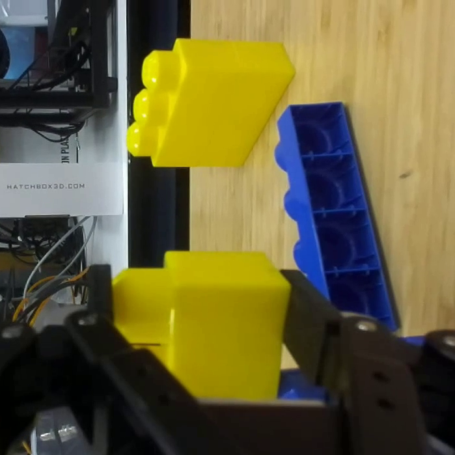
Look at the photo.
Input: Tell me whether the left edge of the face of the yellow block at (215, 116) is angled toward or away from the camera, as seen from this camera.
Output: toward
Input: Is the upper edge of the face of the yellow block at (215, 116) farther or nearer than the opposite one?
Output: nearer
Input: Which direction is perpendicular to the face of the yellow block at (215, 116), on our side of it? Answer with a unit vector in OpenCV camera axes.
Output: (0.27, 0.82, -0.50)
